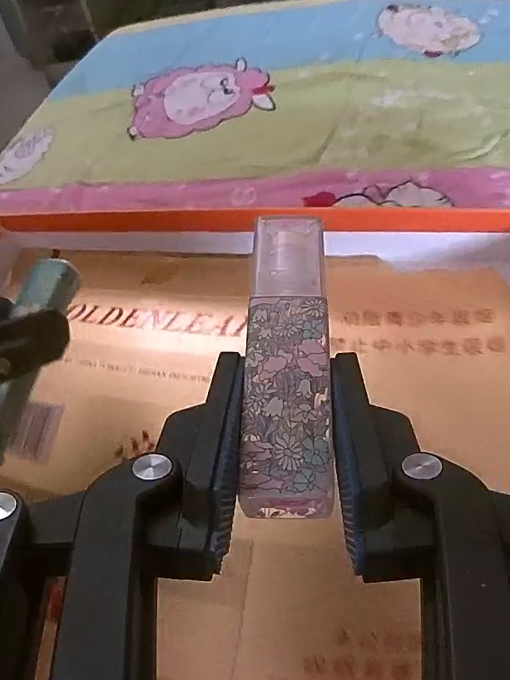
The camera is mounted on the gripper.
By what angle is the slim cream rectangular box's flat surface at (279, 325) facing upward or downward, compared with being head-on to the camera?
Up by 29 degrees.
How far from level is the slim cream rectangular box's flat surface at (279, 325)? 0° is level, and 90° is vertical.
4 degrees.
